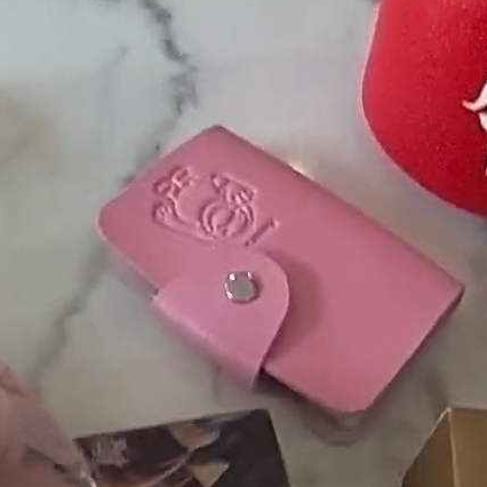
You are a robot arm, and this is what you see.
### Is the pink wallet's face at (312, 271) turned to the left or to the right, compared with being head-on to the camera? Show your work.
Normal (right, down, forward): (0.10, -0.65, -0.76)
Result: to the right

